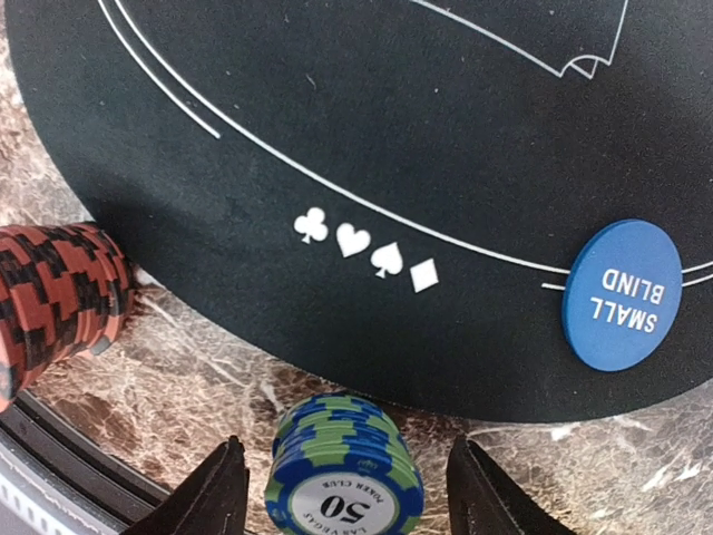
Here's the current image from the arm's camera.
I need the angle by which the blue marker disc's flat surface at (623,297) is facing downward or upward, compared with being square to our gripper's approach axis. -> 14° up
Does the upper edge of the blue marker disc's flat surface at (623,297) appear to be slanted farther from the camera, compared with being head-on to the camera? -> No
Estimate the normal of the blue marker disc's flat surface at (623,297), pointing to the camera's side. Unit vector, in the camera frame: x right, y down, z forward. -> [-0.04, 0.19, -0.98]
